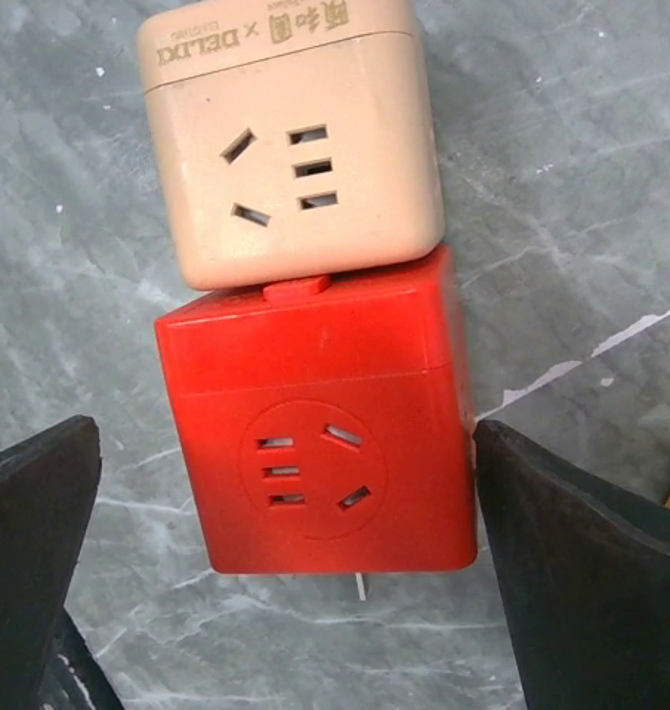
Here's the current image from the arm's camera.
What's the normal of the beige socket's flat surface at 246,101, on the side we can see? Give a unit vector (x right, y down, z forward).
x=-0.18, y=0.19, z=-0.97
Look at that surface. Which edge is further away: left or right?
left
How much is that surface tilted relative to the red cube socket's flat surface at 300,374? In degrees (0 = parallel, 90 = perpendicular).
4 deg
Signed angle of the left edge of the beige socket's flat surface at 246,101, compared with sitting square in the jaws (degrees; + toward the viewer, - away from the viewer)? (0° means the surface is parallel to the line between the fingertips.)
-12
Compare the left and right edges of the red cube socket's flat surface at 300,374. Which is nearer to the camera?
right
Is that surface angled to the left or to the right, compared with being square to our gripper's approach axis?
left
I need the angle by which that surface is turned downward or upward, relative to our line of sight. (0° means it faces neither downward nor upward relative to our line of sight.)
down by 17 deg
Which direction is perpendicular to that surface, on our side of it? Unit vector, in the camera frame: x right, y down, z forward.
x=-0.20, y=0.25, z=-0.95
